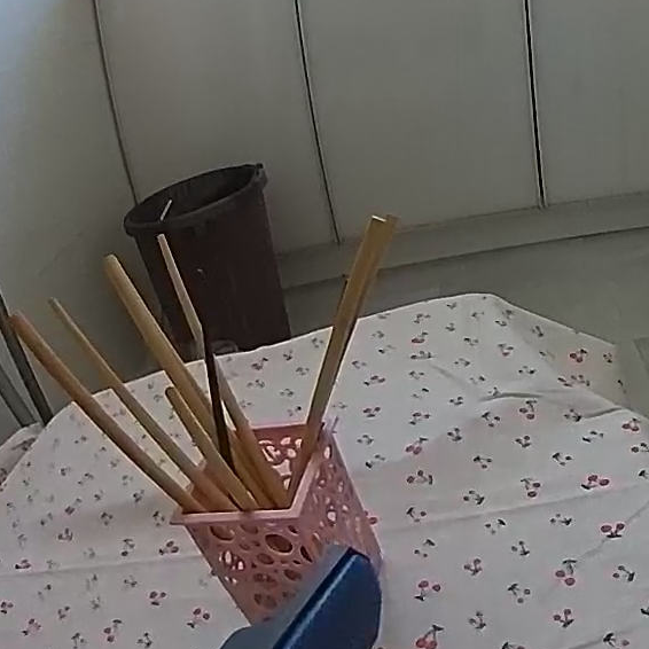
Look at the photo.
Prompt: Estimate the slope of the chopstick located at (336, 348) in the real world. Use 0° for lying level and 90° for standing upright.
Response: 53°

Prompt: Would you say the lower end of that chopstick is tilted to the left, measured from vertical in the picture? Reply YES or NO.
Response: YES

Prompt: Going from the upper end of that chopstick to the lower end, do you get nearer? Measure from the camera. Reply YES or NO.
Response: NO

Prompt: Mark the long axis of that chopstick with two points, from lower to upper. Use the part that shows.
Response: (296, 485) and (384, 214)

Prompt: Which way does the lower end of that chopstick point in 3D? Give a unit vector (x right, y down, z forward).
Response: x=-0.32, y=0.93, z=0.21

